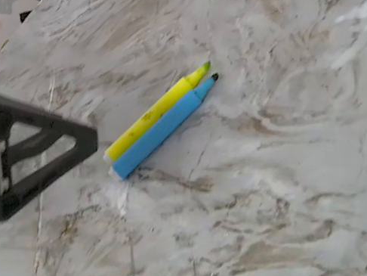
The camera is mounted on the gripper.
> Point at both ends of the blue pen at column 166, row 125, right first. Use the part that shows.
column 218, row 75 and column 116, row 174
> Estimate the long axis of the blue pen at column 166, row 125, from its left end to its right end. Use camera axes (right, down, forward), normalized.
x=0.74, y=-0.67, z=0.08
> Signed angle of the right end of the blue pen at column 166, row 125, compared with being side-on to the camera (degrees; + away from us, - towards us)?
4
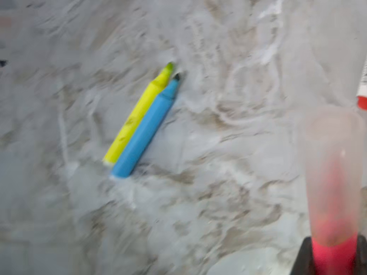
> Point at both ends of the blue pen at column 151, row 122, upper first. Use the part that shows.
column 179, row 74 and column 118, row 177
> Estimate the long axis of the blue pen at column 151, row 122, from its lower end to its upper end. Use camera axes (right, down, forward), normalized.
x=0.44, y=-0.82, z=-0.37
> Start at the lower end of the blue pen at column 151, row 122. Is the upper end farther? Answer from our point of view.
no
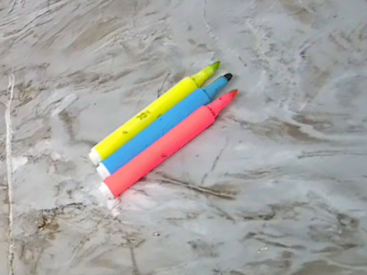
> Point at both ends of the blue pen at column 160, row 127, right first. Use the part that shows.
column 231, row 74 and column 99, row 174
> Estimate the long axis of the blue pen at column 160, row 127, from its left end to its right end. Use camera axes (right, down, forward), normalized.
x=0.74, y=-0.58, z=0.34
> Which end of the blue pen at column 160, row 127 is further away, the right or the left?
the right end
